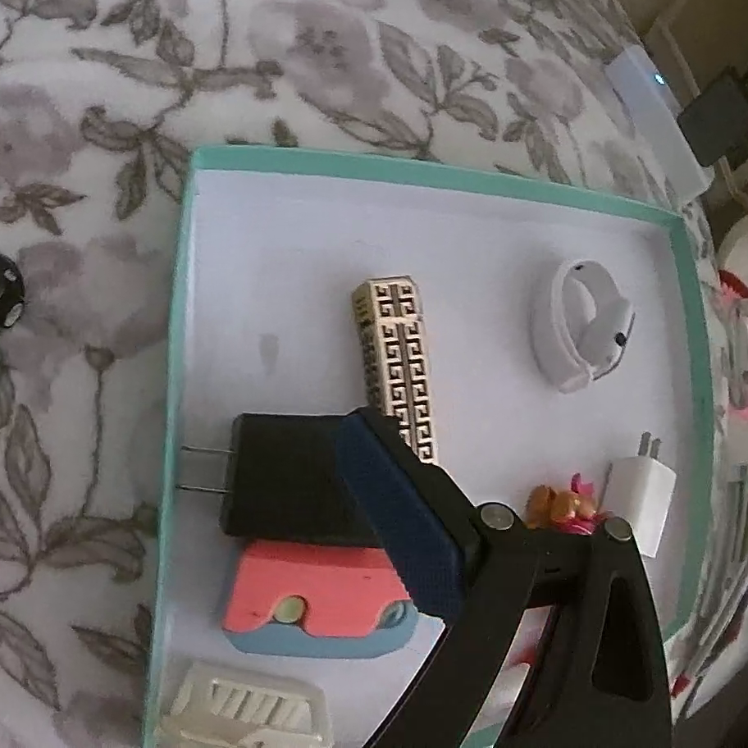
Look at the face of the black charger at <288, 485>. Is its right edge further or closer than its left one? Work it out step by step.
Normal (right, down, forward): x=0.31, y=-0.12, z=-0.94
Result: further
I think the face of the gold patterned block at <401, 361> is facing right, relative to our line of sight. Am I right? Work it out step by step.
Normal (right, down, forward): x=0.38, y=-0.13, z=-0.92
Result: yes
